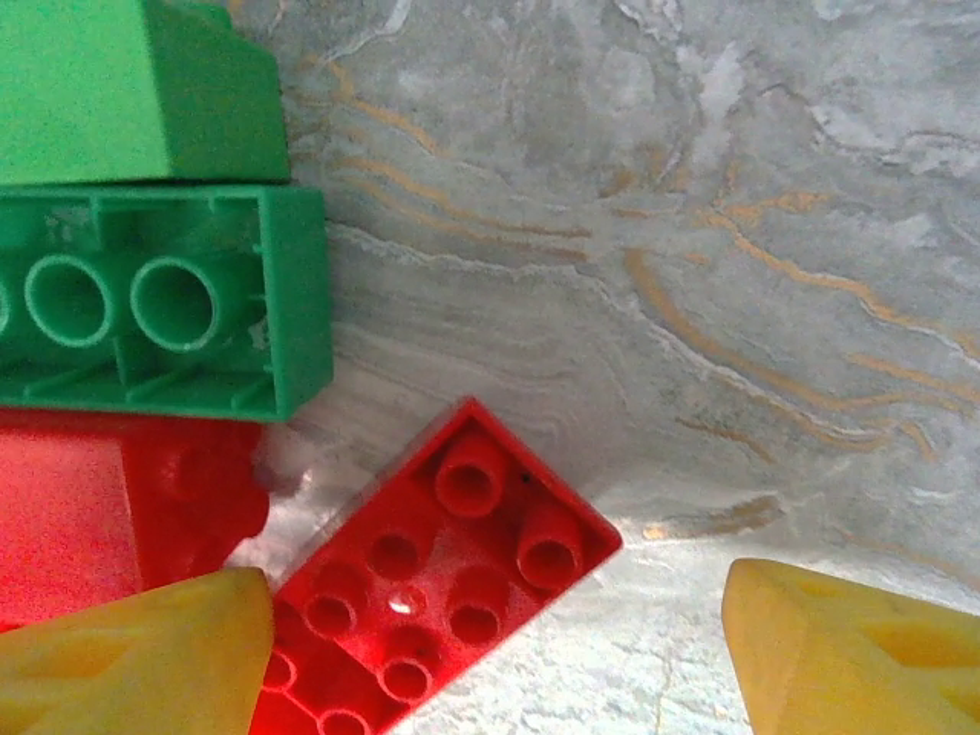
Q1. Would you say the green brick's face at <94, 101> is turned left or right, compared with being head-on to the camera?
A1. left

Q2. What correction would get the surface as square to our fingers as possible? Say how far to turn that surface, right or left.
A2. turn it right by 6 degrees

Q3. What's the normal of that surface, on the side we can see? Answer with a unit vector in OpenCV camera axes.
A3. [-0.11, 0.28, -0.95]

